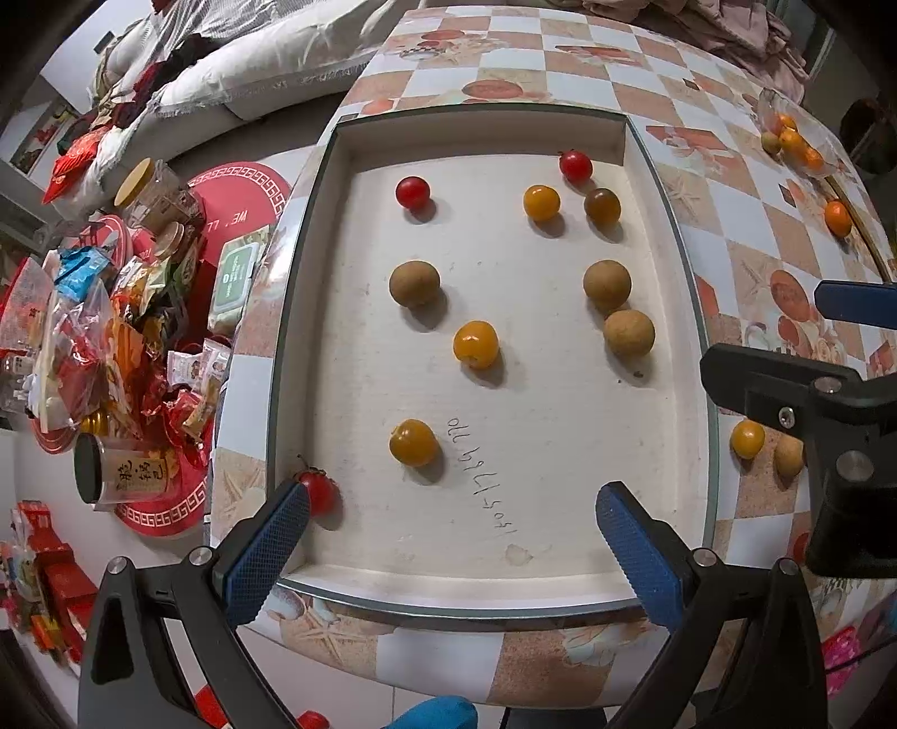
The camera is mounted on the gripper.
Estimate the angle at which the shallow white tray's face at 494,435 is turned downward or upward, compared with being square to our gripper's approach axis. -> up by 27°
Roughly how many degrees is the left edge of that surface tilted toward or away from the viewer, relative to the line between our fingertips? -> away by 7°
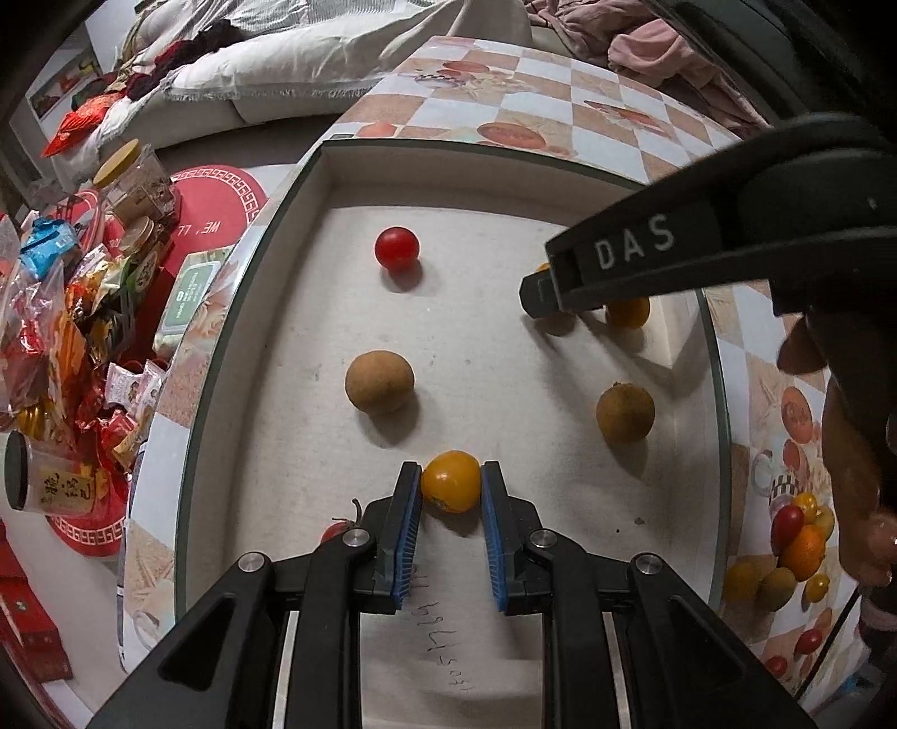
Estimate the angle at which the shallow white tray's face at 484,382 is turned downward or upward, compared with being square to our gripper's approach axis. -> up by 34°
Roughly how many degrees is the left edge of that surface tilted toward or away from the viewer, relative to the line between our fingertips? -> toward by 2°
